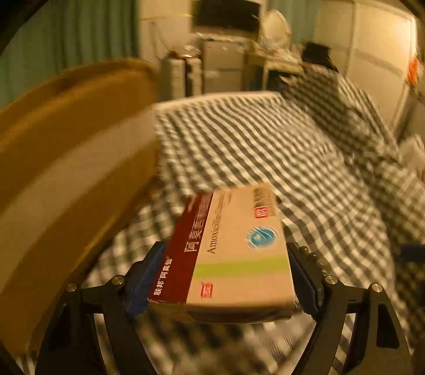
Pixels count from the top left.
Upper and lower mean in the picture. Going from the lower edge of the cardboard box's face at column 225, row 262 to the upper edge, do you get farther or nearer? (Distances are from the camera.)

Farther.

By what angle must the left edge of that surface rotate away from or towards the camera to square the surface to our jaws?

Turn it 11 deg towards the camera.

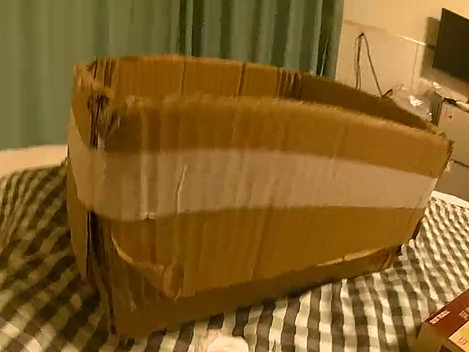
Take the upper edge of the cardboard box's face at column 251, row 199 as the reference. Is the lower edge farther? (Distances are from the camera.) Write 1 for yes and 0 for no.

1

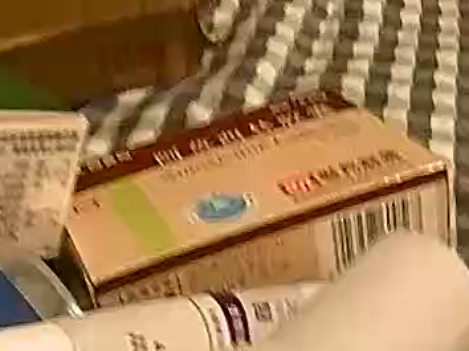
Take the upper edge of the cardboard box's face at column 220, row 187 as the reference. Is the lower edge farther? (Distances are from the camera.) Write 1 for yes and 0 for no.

0

